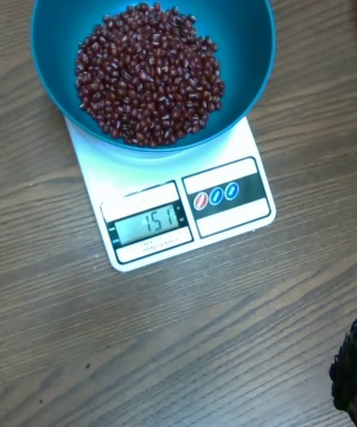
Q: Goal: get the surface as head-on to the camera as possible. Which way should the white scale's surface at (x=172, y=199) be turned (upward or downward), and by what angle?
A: turn it 4 deg down
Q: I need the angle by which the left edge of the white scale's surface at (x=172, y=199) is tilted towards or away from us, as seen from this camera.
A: 6 deg towards
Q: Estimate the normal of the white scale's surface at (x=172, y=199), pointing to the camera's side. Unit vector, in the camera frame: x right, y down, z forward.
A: (0.12, -0.03, -0.99)
